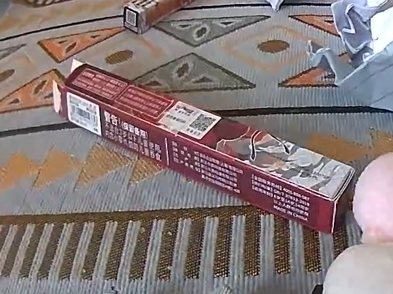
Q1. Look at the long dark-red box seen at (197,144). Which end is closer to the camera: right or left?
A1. Right

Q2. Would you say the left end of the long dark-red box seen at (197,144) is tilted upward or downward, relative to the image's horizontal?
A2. Up

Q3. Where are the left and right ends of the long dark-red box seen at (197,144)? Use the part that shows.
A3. (54,80) and (344,205)

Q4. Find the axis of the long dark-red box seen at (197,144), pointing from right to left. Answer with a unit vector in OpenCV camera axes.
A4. (-0.76, -0.32, 0.56)

